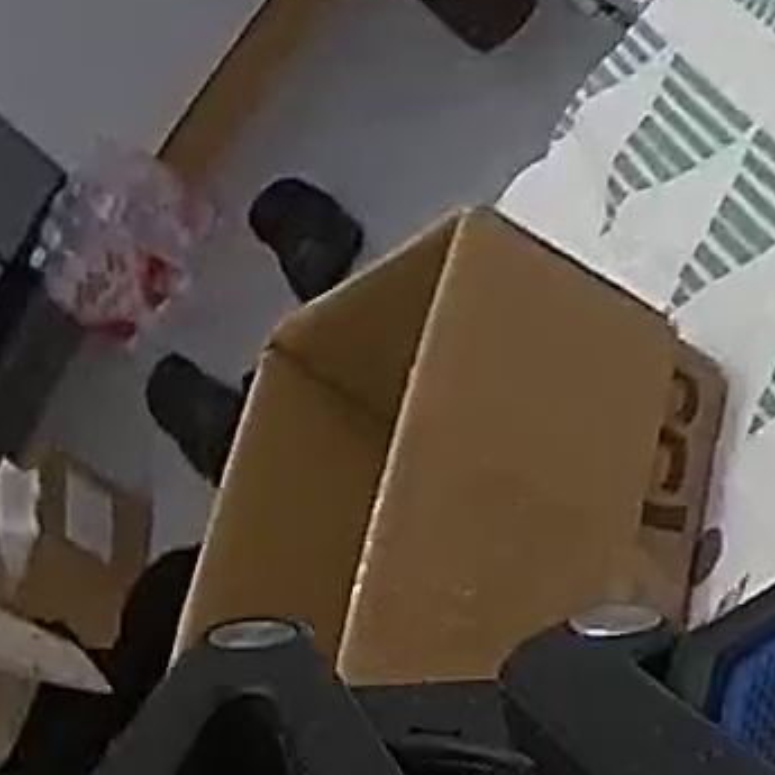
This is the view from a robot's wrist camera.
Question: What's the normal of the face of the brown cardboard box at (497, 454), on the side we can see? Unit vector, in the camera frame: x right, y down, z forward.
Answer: x=0.40, y=-0.27, z=-0.87

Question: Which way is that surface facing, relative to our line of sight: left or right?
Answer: right

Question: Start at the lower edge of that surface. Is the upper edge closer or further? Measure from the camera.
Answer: further

